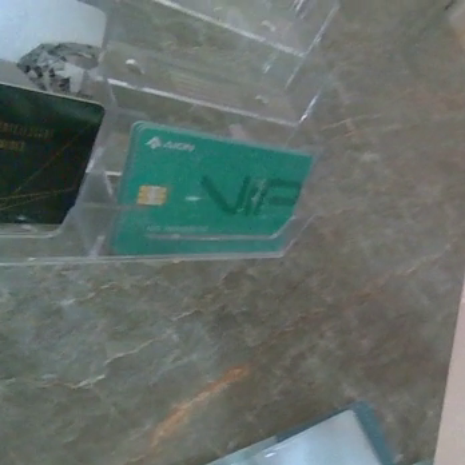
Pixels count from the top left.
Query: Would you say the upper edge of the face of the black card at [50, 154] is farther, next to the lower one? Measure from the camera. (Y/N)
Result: N
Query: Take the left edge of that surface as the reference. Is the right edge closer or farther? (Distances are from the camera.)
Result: farther
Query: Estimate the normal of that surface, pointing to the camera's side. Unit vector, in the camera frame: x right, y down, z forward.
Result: (0.44, 0.64, -0.63)
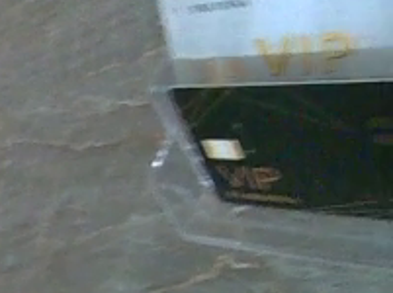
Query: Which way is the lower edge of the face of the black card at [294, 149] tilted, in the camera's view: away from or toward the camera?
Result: away
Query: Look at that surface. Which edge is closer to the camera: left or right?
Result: right
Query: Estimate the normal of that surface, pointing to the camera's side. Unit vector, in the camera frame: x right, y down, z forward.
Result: (-0.49, 0.64, -0.60)
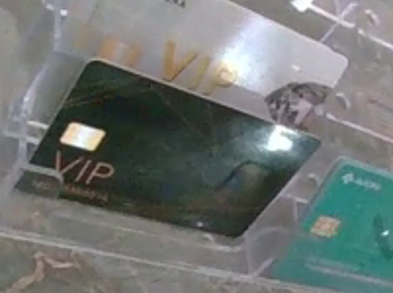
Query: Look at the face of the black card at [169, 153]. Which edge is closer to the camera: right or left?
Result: left
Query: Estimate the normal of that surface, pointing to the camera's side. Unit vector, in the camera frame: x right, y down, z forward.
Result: (0.22, 0.66, -0.72)
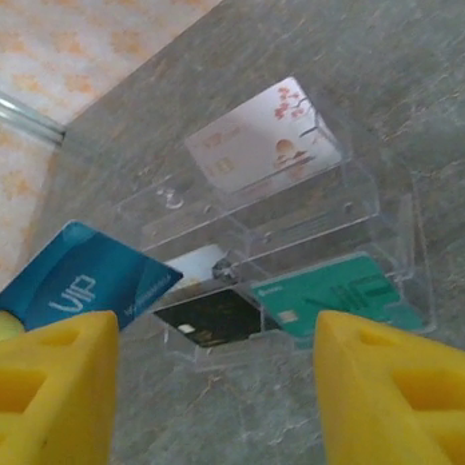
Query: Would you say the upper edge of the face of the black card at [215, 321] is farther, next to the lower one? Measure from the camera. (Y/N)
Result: N
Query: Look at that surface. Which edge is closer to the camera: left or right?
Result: right
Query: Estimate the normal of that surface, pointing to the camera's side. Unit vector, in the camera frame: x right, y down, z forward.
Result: (-0.27, 0.75, -0.60)
